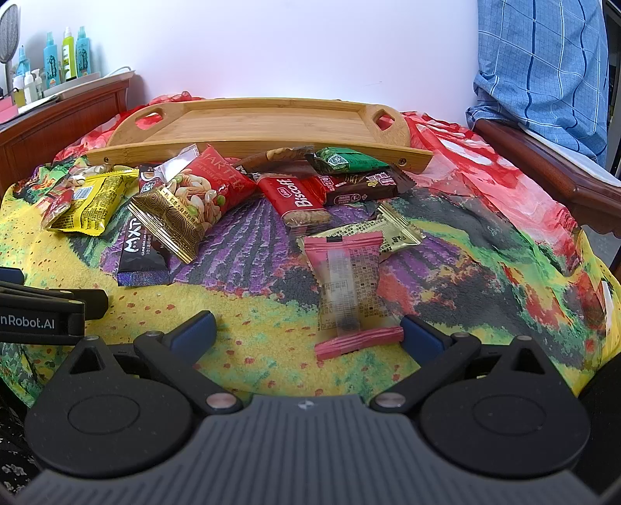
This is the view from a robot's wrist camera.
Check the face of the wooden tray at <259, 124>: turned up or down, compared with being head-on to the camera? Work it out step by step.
Normal (right, down, forward): [0.06, -0.78, -0.62]
Result: Up.
